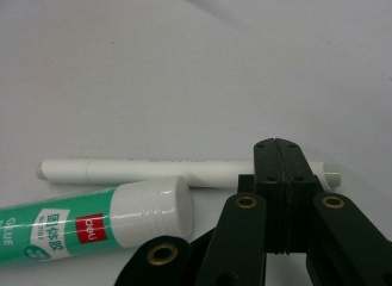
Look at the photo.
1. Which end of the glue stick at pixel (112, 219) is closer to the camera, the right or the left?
Right.
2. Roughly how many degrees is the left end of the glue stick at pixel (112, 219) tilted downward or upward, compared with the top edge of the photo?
Down by 12 degrees.
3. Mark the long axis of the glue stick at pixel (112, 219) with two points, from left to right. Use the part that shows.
(0, 243) and (192, 202)
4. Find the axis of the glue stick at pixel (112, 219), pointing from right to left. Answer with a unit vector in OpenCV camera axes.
(-0.97, 0.20, 0.16)
